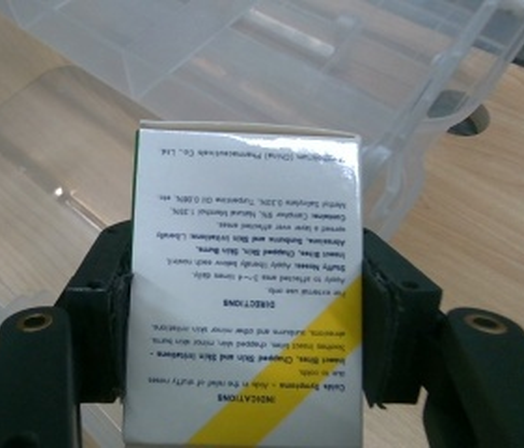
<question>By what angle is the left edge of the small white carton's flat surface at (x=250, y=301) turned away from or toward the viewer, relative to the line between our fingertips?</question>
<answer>2° away</answer>
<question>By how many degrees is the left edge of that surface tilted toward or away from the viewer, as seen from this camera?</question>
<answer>6° toward</answer>
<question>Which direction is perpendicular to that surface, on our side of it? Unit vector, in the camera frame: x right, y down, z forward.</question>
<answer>(0.13, -0.18, -0.97)</answer>
